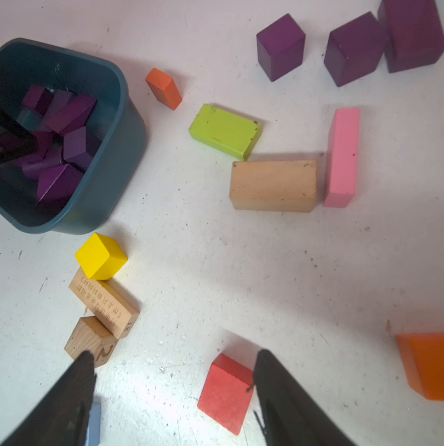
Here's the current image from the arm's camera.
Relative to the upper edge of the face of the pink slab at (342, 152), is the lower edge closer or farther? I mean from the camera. closer
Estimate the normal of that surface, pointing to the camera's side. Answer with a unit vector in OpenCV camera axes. x=-0.19, y=-0.24, z=-0.95
